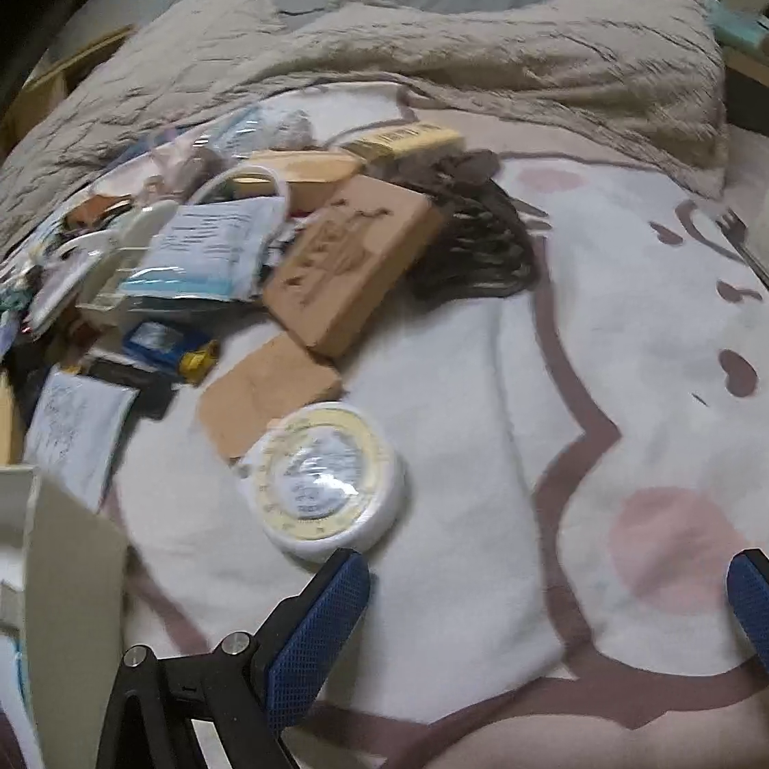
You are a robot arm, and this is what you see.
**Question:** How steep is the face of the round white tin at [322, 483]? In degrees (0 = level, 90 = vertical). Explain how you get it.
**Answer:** Normal (right, down, forward): (-0.21, -0.59, -0.78)
Up: (-0.20, -0.63, -0.75)
Result: 3 deg

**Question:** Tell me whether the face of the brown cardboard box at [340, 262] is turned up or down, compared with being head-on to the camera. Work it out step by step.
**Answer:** Normal (right, down, forward): (-0.57, -0.29, -0.77)
Result: up

